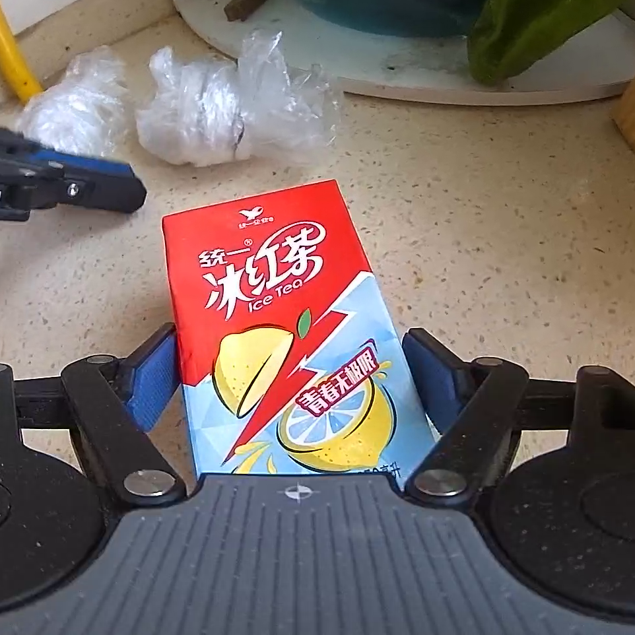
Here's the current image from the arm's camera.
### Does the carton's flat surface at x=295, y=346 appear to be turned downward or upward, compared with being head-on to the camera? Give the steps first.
Normal (right, down, forward): x=-0.03, y=-0.39, z=-0.92
Result: Up

